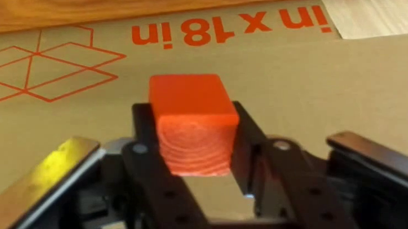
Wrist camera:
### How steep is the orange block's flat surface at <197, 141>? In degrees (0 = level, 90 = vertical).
12 deg

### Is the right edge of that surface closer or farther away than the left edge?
farther away

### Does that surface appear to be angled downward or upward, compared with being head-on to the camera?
down

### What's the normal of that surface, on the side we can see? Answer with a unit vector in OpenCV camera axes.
x=0.16, y=0.48, z=-0.86

